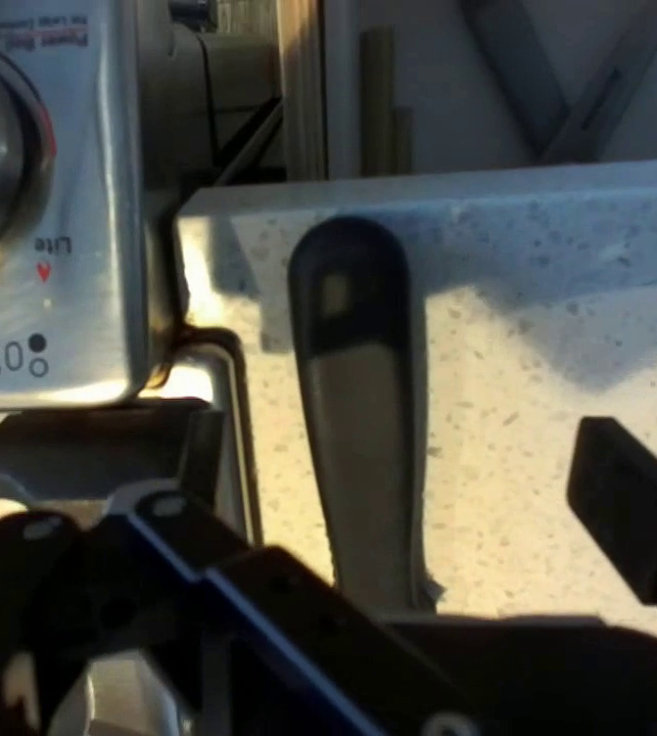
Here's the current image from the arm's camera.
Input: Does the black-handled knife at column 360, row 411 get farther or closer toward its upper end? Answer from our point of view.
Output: closer
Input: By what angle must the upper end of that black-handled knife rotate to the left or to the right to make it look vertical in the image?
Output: turn it 4° to the right
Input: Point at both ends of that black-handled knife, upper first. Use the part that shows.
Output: column 346, row 217 and column 375, row 613
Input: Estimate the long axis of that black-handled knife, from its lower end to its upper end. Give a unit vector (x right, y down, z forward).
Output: x=-0.08, y=-0.91, z=-0.41
